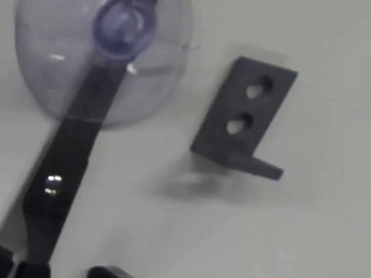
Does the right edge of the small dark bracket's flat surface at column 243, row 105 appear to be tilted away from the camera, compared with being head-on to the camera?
yes
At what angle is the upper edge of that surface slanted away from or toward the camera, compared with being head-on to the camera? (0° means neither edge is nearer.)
7 degrees toward
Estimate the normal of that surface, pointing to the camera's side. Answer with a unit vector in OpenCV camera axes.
[0.37, 0.16, -0.91]
